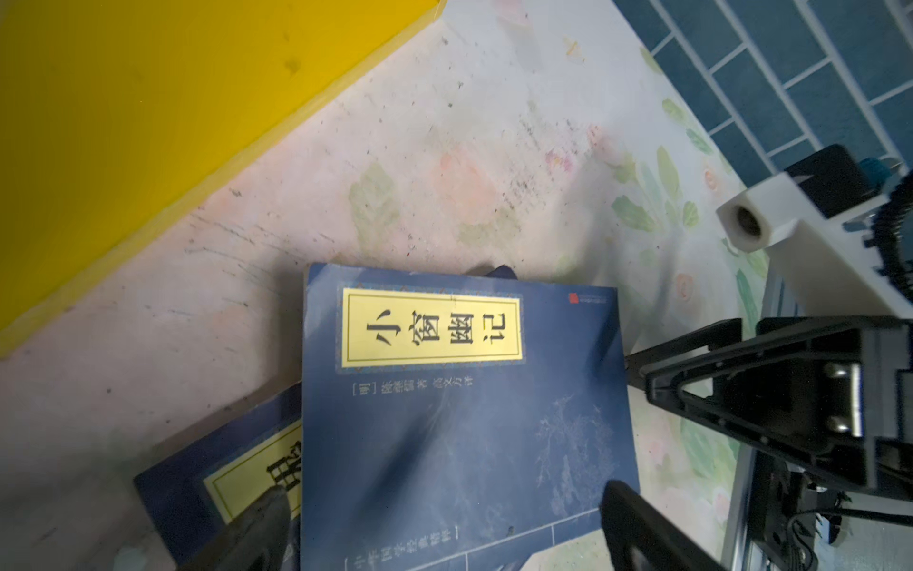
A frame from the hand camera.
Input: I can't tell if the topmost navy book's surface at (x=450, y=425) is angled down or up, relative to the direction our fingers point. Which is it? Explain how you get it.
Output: Normal (right, down, forward): [0.48, -0.18, -0.86]
Fingers: [-0.05, -0.38, 0.92]
Result: up
